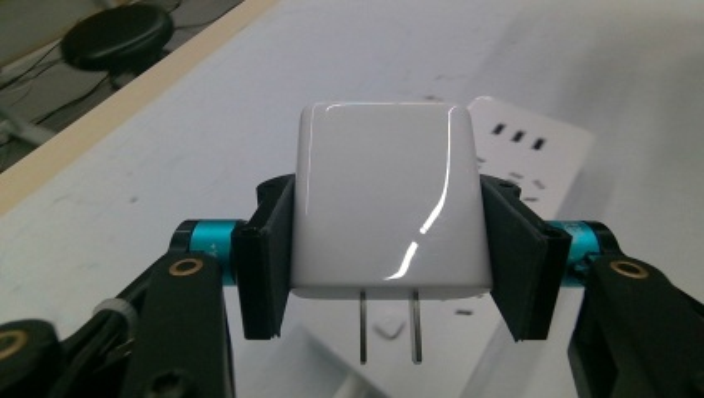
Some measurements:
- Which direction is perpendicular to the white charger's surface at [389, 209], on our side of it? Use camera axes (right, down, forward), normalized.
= [-0.05, -0.31, -0.95]
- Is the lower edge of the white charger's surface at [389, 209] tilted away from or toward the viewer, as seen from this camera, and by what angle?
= 16 deg toward
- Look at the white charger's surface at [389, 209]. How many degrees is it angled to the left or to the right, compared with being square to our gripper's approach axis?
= 4 deg left
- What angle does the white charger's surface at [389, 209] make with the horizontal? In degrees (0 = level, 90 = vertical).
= 21 deg
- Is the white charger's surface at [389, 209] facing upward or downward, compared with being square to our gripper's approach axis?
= up
